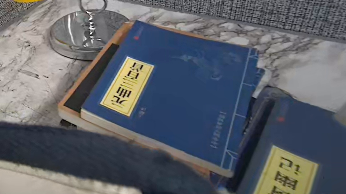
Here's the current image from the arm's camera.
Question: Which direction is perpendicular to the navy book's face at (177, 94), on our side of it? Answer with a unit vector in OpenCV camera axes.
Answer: [0.24, -0.69, -0.68]

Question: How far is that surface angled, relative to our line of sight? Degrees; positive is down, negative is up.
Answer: -46

